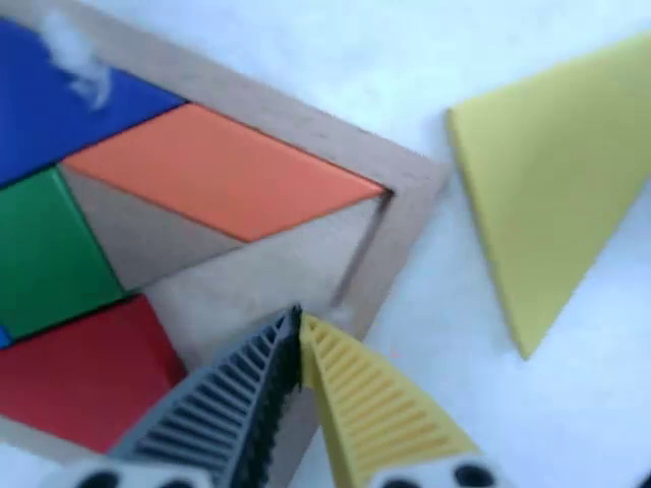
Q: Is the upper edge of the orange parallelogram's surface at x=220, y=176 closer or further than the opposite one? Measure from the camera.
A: Closer
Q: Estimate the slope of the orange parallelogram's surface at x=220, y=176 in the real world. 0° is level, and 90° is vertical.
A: 1°
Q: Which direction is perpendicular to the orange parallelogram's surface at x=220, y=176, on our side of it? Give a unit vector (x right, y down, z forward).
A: (0.00, 0.32, -0.95)
